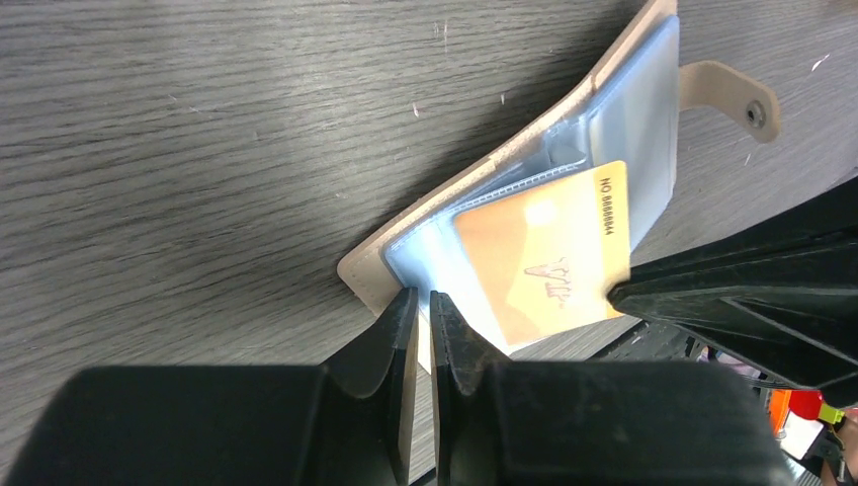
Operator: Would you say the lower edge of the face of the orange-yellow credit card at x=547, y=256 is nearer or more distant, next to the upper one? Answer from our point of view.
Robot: More distant
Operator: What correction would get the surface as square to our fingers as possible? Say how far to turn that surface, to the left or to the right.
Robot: Turn it left by 4 degrees
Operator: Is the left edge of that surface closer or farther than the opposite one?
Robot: Closer
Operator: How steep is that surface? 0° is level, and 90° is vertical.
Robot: 33 degrees
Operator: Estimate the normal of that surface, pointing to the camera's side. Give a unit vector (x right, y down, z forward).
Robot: x=0.08, y=0.64, z=-0.77
